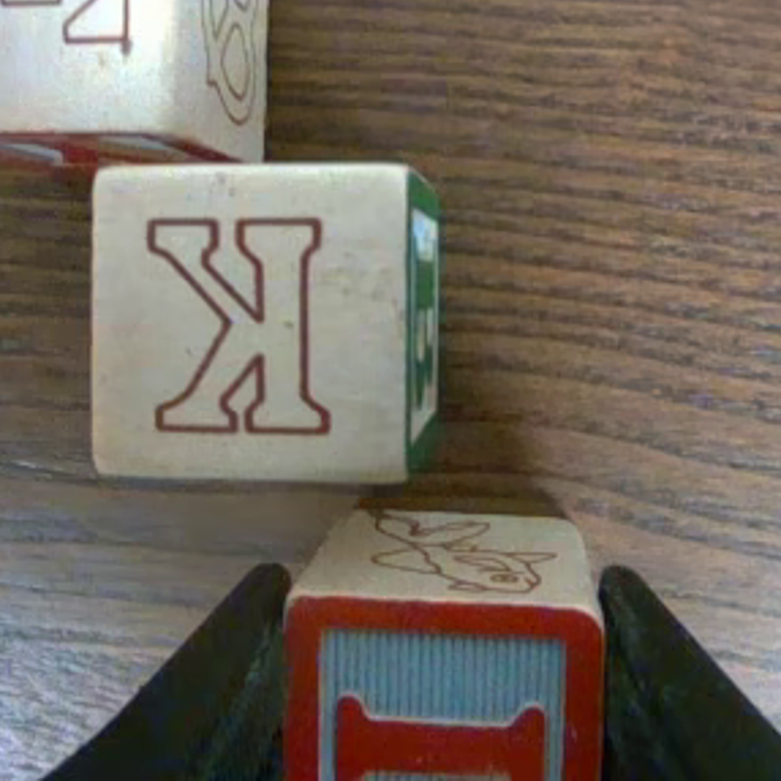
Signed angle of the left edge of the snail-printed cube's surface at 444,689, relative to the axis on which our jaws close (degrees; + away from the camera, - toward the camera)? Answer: 3
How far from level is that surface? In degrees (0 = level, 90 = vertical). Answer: 4 degrees.
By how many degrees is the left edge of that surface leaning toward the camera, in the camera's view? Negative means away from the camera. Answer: -3
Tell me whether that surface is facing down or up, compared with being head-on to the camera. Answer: Down.
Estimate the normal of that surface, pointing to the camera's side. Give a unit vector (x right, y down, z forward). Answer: x=-0.11, y=0.07, z=-0.99
